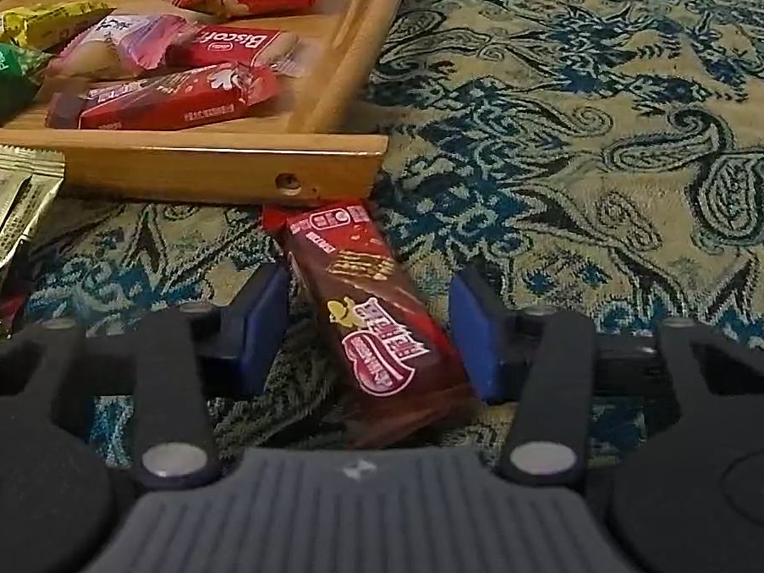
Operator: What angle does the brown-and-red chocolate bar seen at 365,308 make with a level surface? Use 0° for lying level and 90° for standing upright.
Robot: 1°
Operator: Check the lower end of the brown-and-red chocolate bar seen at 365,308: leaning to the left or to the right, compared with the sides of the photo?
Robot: to the right
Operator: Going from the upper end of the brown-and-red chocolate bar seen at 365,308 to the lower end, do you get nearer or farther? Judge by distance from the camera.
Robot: nearer
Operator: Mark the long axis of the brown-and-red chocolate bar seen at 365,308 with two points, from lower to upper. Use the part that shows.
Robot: 433,424 and 299,190
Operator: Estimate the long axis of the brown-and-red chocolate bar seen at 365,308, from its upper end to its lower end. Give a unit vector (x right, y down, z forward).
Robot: [0.41, 0.67, -0.63]
